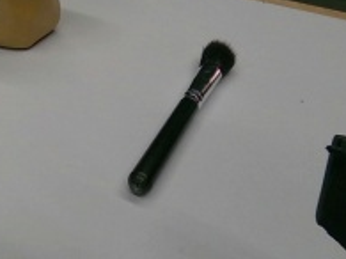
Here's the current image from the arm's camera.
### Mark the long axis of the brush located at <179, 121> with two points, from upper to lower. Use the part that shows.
<229, 45> and <131, 192>

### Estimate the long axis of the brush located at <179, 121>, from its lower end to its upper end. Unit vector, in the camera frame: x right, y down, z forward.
x=0.35, y=-0.53, z=0.77

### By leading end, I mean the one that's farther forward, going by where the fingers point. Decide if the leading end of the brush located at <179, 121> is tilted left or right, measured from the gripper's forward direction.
Right

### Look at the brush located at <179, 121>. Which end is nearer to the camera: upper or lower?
Lower

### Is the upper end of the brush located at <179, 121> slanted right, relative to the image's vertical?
Yes

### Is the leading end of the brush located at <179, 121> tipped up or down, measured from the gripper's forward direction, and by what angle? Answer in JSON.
{"direction": "up", "degrees": 20}

